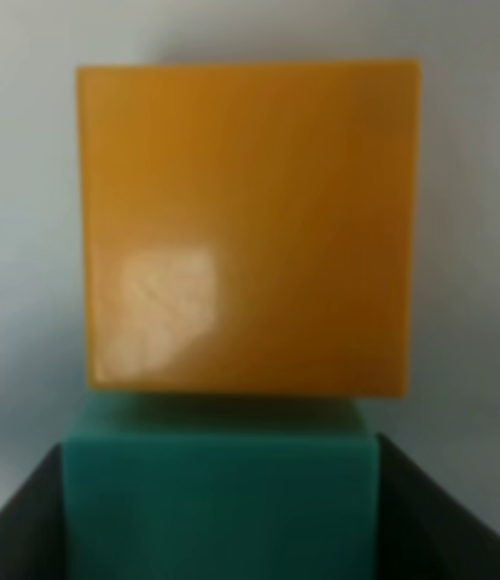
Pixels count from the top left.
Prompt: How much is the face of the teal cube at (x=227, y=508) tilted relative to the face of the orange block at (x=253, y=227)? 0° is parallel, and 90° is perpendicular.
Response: 2°

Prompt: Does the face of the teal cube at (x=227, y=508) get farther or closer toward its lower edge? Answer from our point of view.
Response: farther

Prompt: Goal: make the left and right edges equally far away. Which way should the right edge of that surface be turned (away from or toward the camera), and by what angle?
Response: turn it 2° away from the camera

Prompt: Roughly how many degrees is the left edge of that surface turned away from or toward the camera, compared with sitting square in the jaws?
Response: 5° away from the camera

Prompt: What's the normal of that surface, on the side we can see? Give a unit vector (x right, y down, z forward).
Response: x=0.01, y=0.12, z=-0.99

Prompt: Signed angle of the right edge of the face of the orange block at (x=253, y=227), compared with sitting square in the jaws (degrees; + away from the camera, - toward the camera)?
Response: -7

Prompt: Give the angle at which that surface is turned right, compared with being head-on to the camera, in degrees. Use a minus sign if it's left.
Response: -1

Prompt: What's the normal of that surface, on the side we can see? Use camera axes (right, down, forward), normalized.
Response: x=-0.03, y=0.13, z=-0.99

